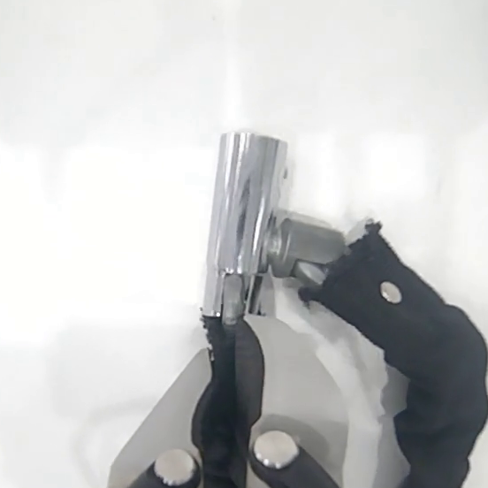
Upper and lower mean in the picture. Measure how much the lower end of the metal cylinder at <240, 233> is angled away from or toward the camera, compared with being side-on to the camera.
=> away by 1 degree
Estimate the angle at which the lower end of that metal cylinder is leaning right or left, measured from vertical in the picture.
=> left by 9 degrees
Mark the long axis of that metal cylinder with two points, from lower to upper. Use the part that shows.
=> <225, 323> and <256, 134>
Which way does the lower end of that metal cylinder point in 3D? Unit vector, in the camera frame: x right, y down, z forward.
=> x=-0.16, y=0.99, z=0.03
